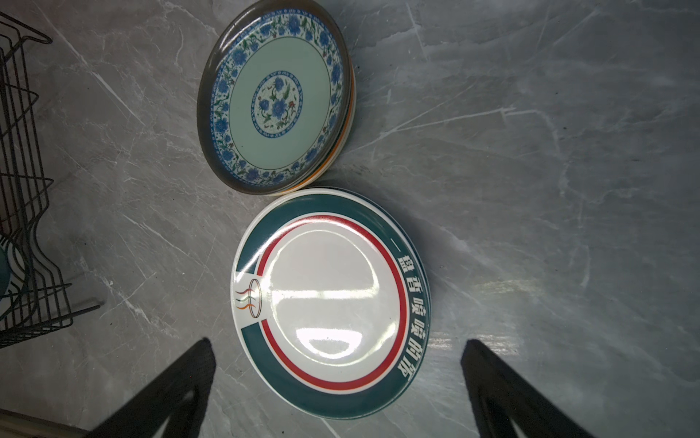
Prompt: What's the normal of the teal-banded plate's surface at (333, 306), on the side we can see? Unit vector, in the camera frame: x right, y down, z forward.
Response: [-0.28, 0.06, -0.96]

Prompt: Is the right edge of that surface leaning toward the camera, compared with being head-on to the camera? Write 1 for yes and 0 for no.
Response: 1

